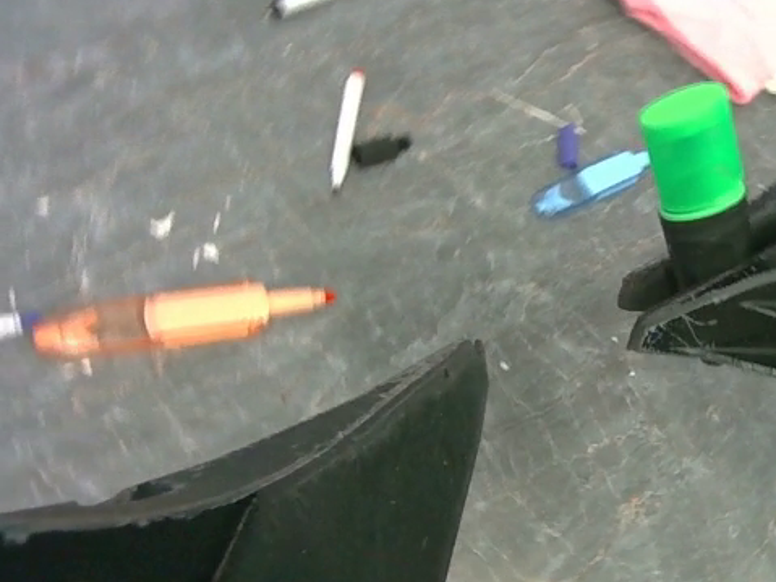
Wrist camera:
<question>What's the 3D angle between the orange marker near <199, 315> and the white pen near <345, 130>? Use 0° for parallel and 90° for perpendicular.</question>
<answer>72 degrees</answer>
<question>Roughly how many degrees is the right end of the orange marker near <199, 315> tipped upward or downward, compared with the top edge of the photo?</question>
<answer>8 degrees up</answer>
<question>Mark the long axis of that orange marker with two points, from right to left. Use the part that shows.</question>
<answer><333, 296> and <33, 340></answer>
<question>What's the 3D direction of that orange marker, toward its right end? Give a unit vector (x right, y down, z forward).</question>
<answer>(0.97, -0.15, 0.19)</answer>
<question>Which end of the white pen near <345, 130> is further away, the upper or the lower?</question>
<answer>Upper</answer>
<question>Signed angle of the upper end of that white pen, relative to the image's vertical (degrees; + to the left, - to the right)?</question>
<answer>-11</answer>
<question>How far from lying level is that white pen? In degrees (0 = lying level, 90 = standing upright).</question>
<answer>1 degree</answer>
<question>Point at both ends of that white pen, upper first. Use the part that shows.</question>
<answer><357, 68> and <334, 191></answer>
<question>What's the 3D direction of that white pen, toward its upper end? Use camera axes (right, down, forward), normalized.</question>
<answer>(0.11, -0.91, 0.40)</answer>
